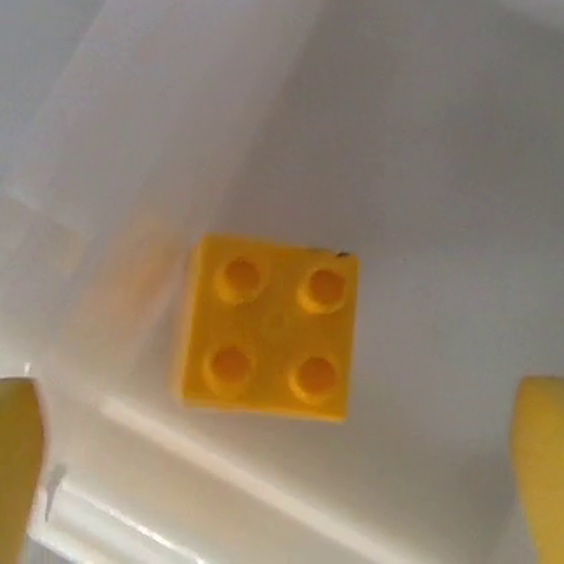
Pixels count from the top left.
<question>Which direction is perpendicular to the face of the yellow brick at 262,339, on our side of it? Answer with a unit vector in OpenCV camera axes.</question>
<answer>(0.08, -0.10, -0.99)</answer>
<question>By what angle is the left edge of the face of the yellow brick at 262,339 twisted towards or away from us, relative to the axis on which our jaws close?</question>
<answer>4 degrees towards</answer>
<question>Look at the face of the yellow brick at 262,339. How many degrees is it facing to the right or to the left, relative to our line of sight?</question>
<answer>3 degrees right</answer>
